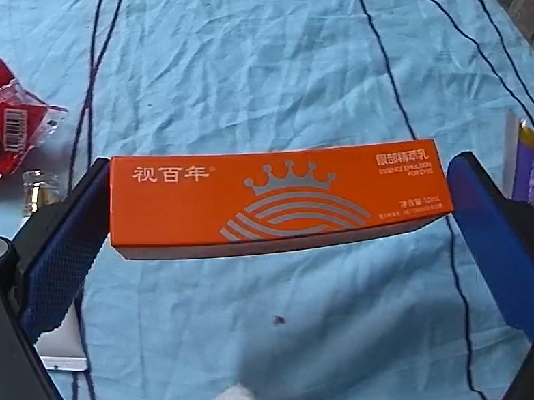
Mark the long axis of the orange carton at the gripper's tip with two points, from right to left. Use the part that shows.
(448, 178) and (108, 209)
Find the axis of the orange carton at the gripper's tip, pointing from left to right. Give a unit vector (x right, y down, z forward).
[0.98, -0.08, 0.17]
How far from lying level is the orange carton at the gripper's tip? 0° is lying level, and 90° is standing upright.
4°
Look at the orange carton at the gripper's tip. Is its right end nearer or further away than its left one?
further away
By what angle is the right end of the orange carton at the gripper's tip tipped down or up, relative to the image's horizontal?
up by 5°
